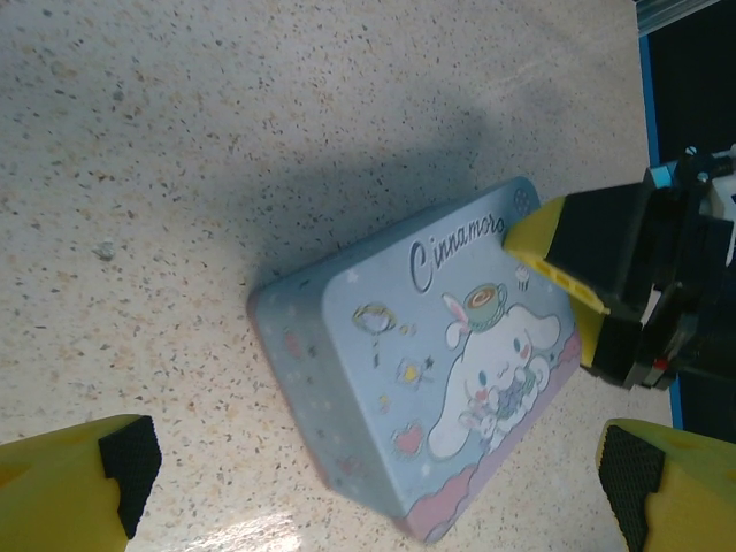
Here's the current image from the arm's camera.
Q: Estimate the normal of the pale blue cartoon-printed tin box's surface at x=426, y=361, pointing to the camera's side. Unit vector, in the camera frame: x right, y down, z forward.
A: [0.60, -0.10, -0.80]
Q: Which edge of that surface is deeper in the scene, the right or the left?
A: right
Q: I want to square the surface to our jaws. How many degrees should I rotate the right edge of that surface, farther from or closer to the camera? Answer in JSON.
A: {"turn": "closer", "degrees": 38}
